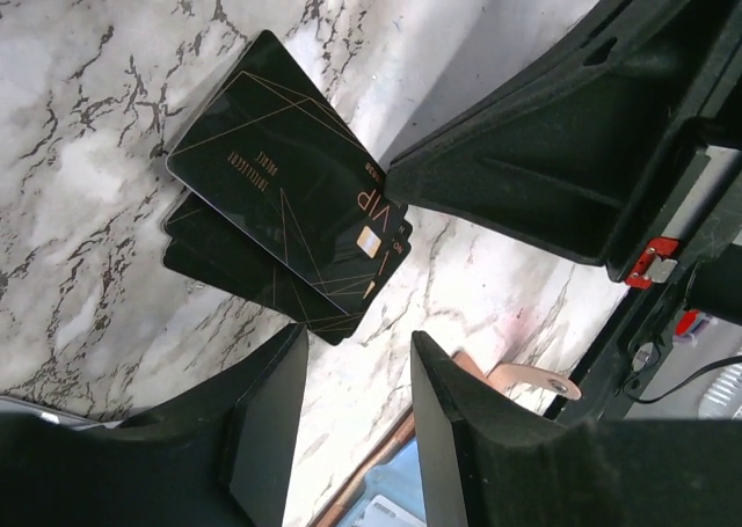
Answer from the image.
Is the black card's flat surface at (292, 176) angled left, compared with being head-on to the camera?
nope

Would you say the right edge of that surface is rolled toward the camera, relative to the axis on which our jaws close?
nope

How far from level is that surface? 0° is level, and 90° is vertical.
6°

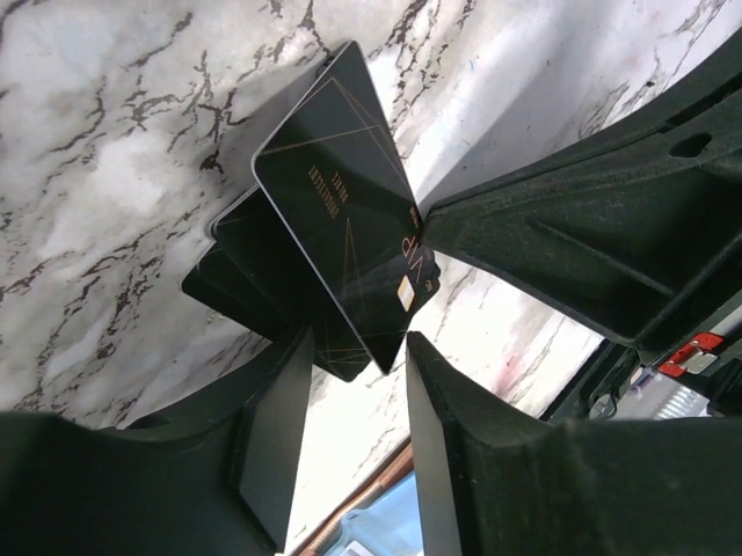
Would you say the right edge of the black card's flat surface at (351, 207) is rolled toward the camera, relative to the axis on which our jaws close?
nope

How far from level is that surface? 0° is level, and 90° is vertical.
12°

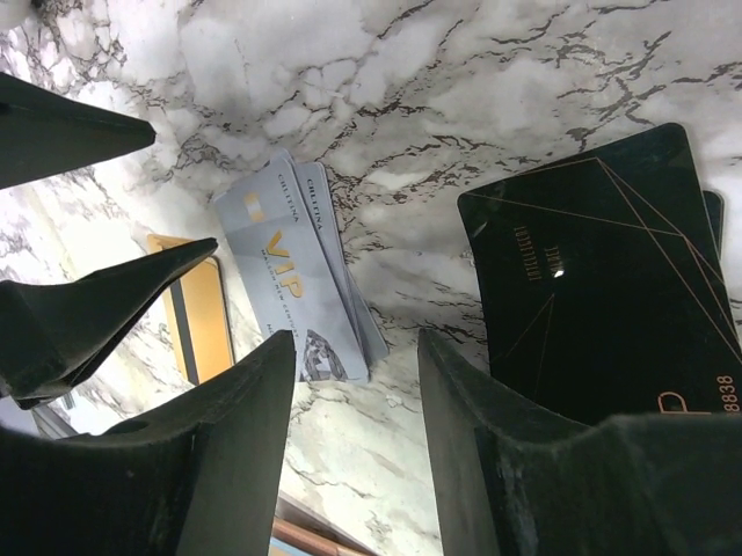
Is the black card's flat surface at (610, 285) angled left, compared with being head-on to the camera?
yep

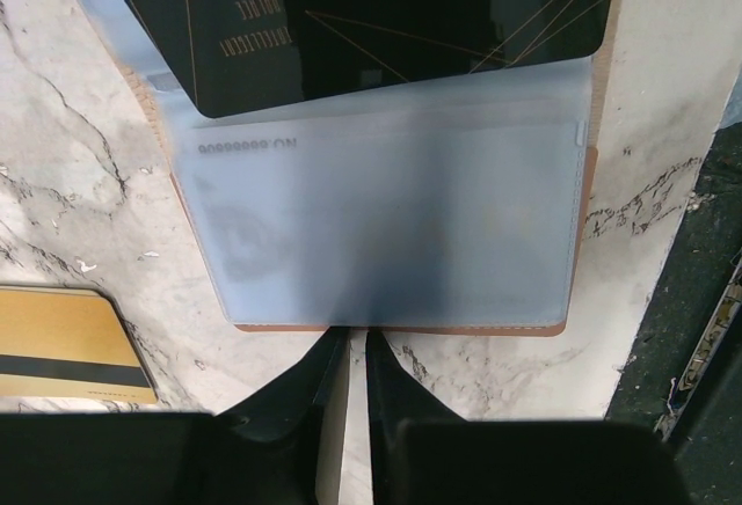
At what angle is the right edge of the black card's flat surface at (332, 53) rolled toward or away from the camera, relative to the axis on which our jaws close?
toward by 5°

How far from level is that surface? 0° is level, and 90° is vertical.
8°

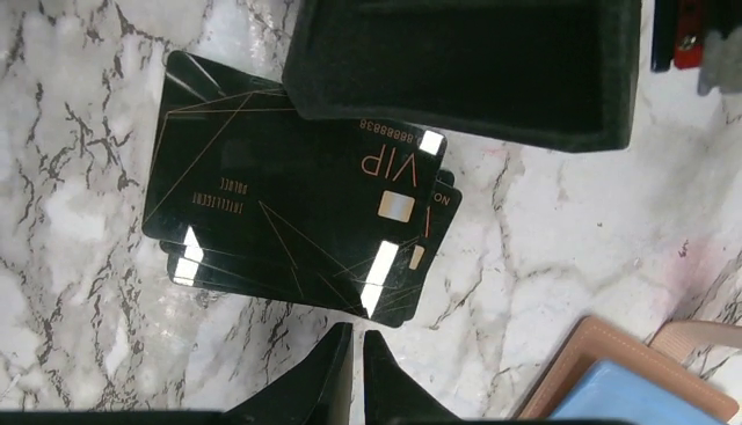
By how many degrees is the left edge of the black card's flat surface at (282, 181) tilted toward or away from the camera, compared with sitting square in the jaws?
toward by 13°

